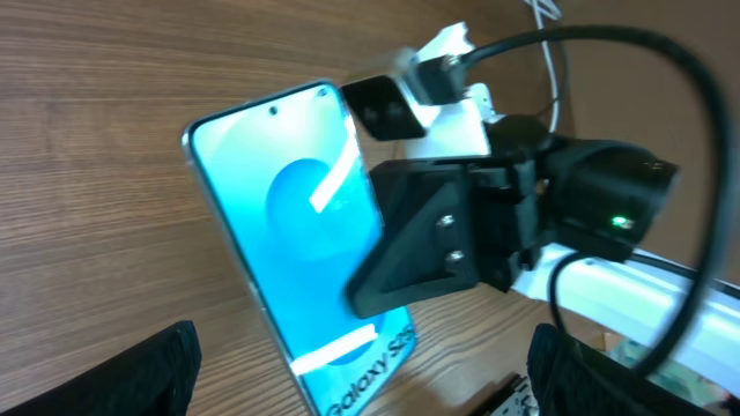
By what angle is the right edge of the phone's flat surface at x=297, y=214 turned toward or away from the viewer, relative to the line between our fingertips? Away by 37 degrees
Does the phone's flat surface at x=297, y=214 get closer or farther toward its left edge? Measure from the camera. Closer
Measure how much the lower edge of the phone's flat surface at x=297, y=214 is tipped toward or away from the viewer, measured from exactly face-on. Away by 5 degrees
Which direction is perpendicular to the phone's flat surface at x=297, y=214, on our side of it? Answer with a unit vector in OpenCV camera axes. x=0.60, y=0.07, z=-0.79
